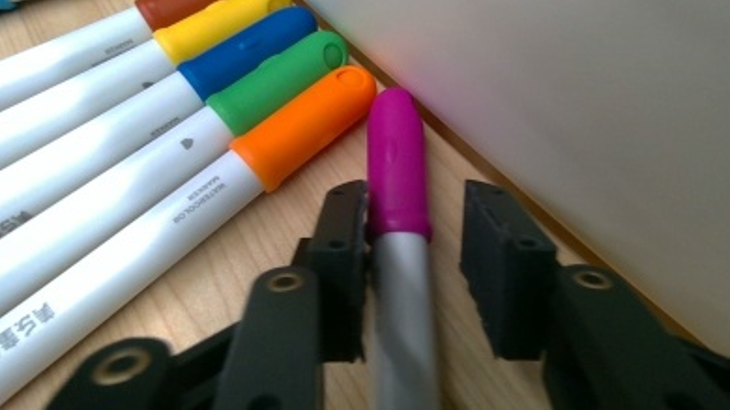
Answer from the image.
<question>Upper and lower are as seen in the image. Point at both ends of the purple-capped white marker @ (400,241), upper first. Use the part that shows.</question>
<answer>(395,88) and (406,409)</answer>
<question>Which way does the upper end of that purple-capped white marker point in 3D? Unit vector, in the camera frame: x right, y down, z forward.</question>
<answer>(0.01, -0.90, 0.43)</answer>
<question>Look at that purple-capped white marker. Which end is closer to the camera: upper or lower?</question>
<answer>the lower end</answer>
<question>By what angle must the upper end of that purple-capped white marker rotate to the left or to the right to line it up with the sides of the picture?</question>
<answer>turn it 2° to the right</answer>
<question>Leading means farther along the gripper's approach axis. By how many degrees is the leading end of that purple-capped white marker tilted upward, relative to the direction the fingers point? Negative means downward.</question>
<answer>44</answer>
